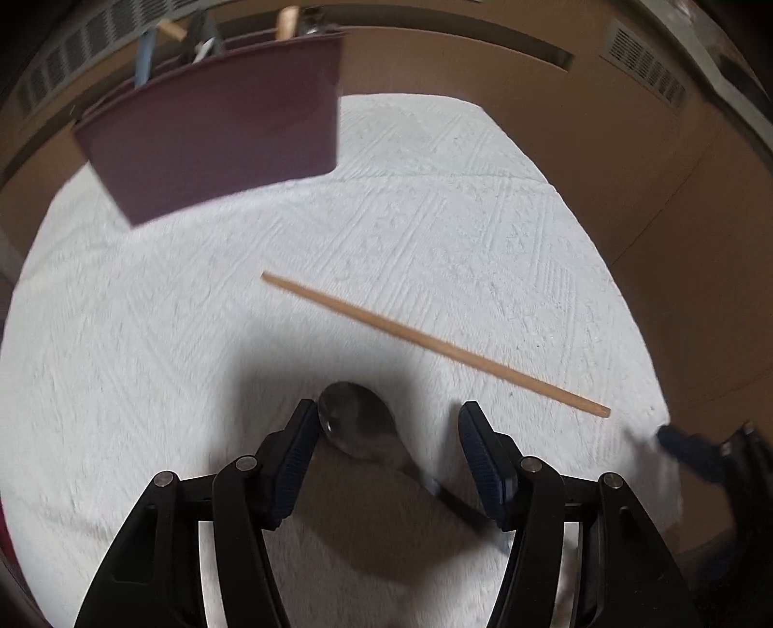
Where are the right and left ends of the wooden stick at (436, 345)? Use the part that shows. (609, 415) and (261, 274)
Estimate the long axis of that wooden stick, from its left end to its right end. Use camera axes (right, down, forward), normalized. [0.92, 0.37, -0.10]
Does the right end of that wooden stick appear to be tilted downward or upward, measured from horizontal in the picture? downward
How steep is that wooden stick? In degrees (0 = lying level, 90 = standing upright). 0 deg
